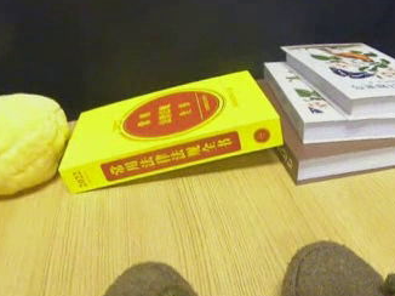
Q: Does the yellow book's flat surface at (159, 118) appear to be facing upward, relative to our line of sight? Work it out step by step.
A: Normal (right, down, forward): [-0.22, -0.82, -0.53]
Result: yep
